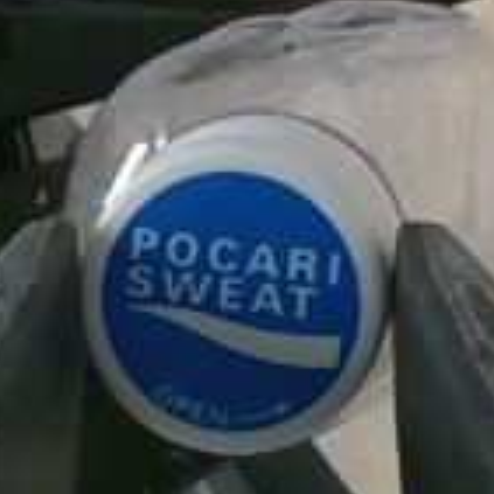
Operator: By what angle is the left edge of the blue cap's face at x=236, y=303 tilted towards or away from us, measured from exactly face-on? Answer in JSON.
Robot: {"direction": "away", "degrees": 8}
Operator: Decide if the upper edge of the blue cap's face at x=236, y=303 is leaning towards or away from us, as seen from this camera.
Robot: Towards.
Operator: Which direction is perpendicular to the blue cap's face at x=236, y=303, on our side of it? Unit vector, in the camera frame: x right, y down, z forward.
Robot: (-0.12, 0.18, -0.98)
